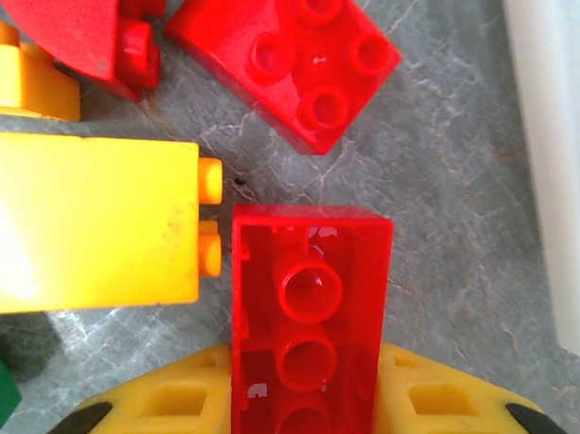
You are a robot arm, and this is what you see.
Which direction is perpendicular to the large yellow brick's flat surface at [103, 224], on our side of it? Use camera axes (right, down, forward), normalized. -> x=0.24, y=0.17, z=-0.96
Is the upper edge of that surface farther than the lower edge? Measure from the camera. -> No.
